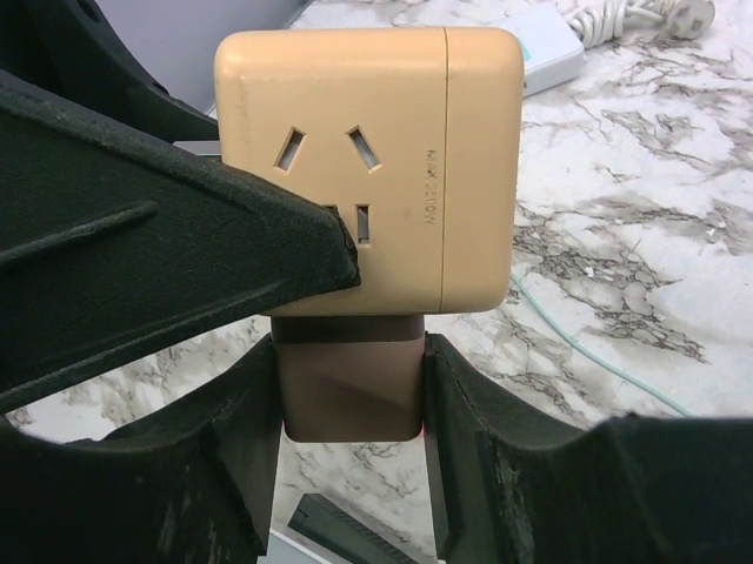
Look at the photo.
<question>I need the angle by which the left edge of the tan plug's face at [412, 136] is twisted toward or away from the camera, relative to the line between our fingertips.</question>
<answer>1 degree toward the camera.</answer>
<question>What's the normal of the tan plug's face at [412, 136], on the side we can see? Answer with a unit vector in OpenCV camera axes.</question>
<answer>[0.00, 0.27, -0.96]</answer>
